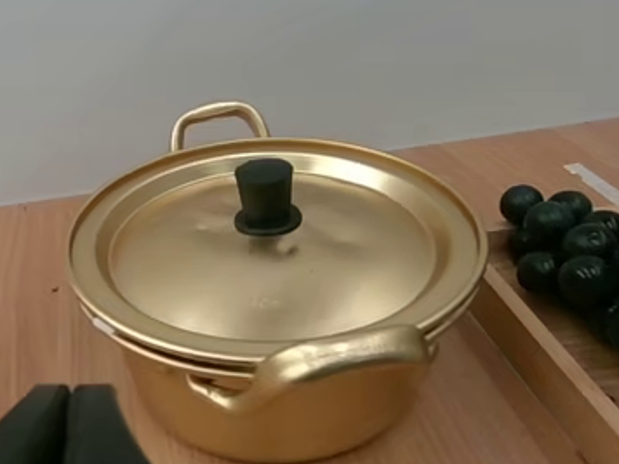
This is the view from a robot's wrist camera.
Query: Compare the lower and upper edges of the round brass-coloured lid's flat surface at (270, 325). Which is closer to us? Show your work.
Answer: Normal (right, down, forward): x=-0.02, y=-0.85, z=-0.53
Result: Lower
